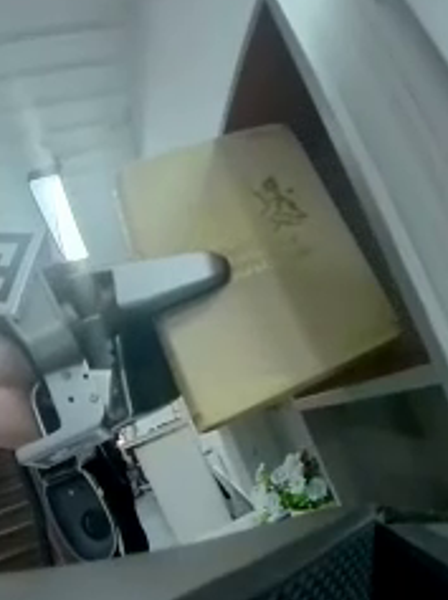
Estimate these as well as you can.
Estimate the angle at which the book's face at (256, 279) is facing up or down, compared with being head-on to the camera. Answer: up by 23 degrees
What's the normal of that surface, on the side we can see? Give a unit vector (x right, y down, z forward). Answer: [-0.17, -0.35, -0.92]
